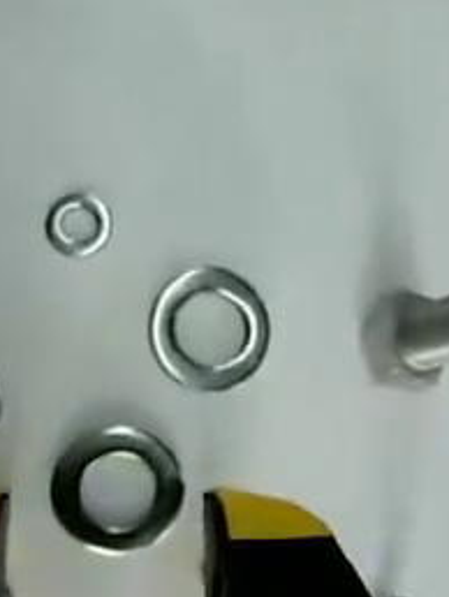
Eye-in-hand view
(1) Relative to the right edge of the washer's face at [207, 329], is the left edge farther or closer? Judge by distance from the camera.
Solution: Closer.
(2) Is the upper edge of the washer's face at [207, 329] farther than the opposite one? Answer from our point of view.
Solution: Yes.
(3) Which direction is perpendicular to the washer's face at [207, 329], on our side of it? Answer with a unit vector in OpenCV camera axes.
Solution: x=0.31, y=-0.21, z=-0.93
